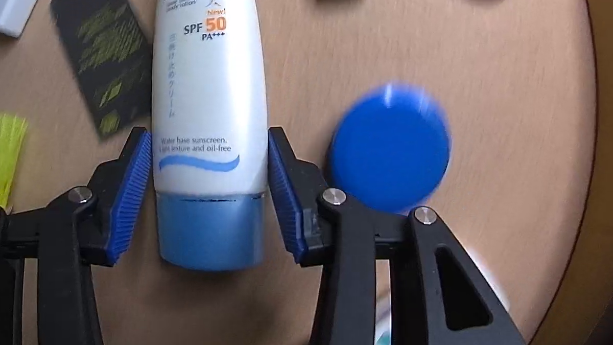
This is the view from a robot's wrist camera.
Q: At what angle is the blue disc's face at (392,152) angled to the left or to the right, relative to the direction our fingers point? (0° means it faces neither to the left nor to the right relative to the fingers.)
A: 21° to the left
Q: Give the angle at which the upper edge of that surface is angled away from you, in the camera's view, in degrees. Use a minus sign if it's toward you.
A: -5
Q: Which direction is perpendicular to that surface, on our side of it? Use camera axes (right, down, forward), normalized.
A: x=-0.01, y=0.14, z=-0.99
